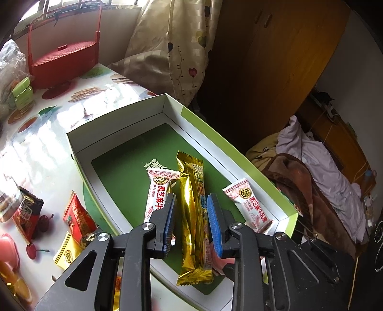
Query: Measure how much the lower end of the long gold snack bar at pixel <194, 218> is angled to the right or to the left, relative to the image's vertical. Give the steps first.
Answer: Ends: lower <198, 284>; upper <190, 150>
Result: right by 3 degrees
